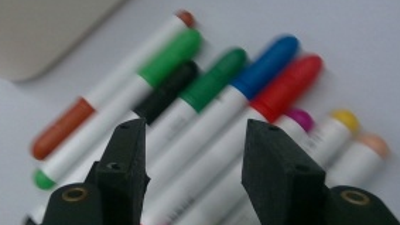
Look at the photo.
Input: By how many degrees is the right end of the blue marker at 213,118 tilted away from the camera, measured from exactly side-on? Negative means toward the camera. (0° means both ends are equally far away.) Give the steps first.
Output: Ends: right 295,38; left 137,192
Axis, left to right (right, down, forward): (0.70, -0.69, 0.19)
Result: 13
